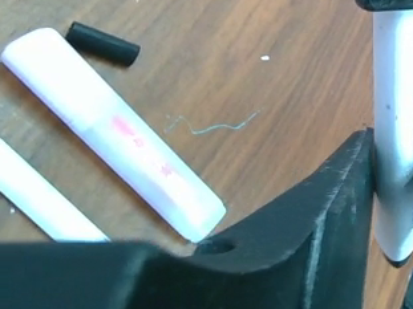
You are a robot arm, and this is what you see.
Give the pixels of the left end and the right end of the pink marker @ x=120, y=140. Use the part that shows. x=17, y=39 and x=211, y=230
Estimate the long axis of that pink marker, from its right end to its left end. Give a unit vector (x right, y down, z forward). x=-0.66, y=-0.73, z=-0.15
